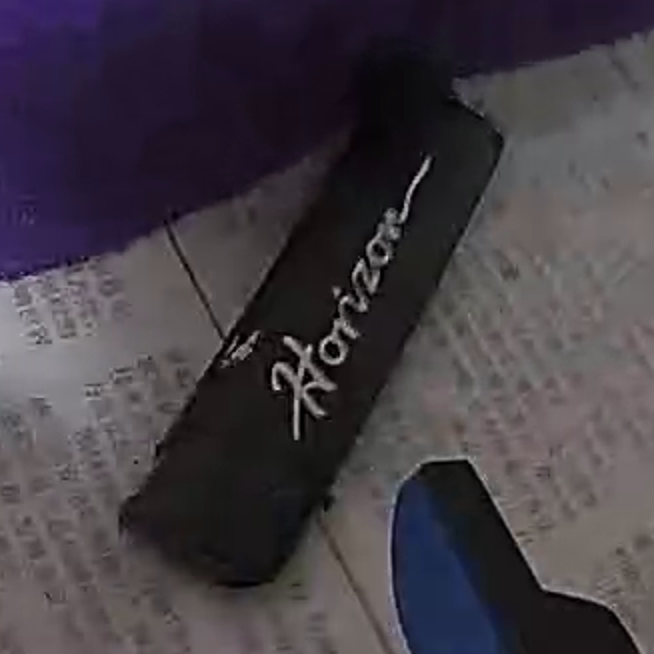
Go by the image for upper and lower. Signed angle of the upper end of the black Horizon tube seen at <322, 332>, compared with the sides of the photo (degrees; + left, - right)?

-29

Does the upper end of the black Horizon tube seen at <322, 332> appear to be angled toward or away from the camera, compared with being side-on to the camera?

Away from the camera.

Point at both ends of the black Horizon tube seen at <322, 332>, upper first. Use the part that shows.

<452, 86> and <184, 574>

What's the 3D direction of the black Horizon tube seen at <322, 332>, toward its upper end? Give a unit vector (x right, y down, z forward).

[0.43, -0.78, 0.46]

